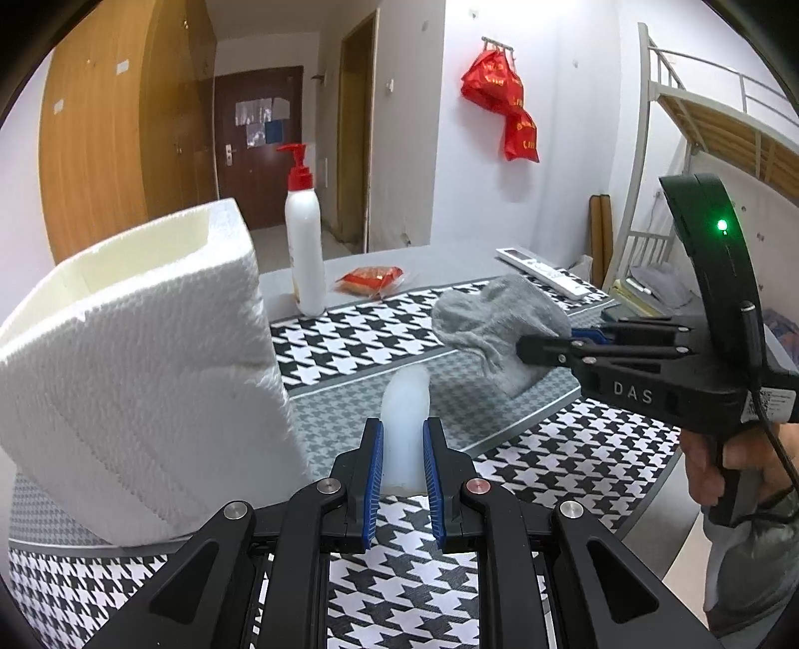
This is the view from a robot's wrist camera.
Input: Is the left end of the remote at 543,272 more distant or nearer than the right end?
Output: More distant
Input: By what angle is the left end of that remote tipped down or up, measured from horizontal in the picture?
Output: Up by 30°
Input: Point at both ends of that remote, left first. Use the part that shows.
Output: 498,247 and 586,299
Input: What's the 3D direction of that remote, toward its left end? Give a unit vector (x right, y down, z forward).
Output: (-0.43, -0.51, 0.75)
